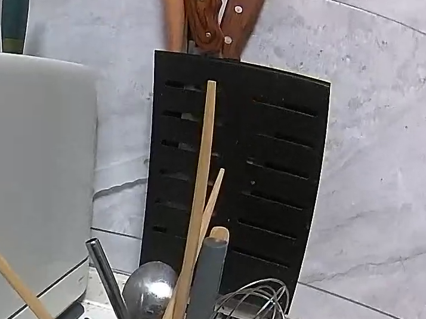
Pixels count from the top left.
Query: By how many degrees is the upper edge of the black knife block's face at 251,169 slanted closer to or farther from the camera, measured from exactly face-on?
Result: Closer to the camera by 6°
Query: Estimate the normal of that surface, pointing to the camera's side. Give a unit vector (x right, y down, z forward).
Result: [-0.13, 0.09, -0.99]
